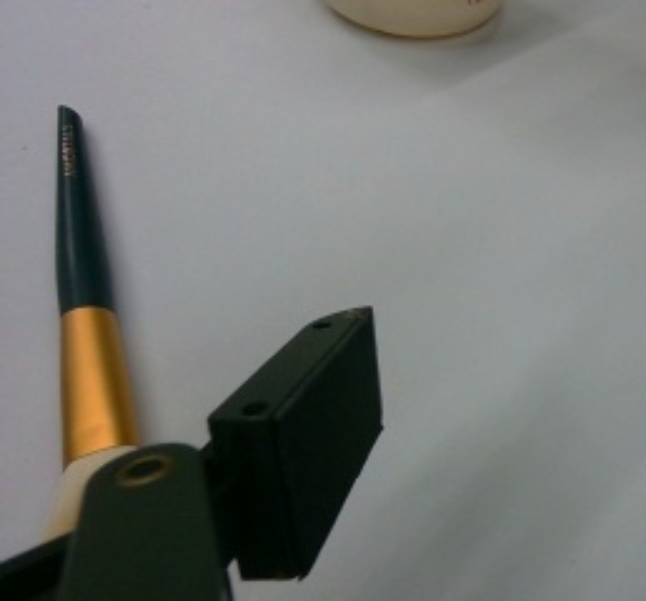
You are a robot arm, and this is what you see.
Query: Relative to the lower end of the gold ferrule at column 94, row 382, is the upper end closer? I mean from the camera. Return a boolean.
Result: false
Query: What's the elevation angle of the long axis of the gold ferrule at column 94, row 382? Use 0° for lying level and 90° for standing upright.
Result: 1°
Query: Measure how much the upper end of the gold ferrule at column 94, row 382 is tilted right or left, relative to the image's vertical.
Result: left by 7°
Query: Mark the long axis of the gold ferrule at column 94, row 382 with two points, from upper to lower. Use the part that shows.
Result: column 85, row 308 and column 102, row 457
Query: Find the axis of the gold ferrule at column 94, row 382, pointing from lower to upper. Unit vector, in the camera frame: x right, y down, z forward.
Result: (-0.28, -0.75, 0.61)
